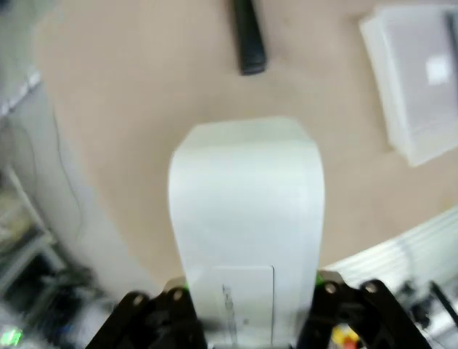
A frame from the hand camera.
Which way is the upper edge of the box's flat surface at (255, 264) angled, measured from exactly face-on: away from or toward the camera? toward
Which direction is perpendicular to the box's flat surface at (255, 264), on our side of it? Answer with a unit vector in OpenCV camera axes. (-0.05, 0.34, -0.94)
